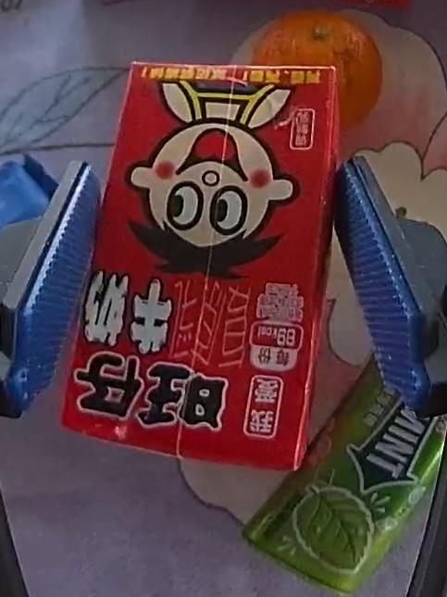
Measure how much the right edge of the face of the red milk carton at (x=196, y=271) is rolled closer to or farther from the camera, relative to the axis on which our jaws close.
8° closer to the camera
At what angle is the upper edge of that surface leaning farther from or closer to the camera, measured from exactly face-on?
5° farther from the camera
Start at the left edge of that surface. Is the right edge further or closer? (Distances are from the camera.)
Closer
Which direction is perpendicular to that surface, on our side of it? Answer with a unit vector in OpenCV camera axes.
x=-0.11, y=-0.04, z=-0.99
